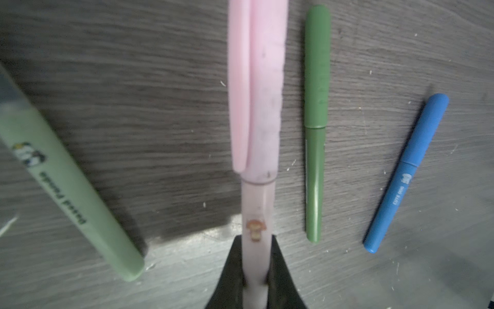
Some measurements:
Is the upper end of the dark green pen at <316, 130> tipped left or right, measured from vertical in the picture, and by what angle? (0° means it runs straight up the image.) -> right by 2°
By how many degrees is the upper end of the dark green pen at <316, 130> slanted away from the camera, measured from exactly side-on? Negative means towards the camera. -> -17
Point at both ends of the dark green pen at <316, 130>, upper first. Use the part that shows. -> <319, 4> and <312, 242>
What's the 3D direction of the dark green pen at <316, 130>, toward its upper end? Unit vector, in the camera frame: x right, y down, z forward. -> [-0.09, -0.94, -0.32]
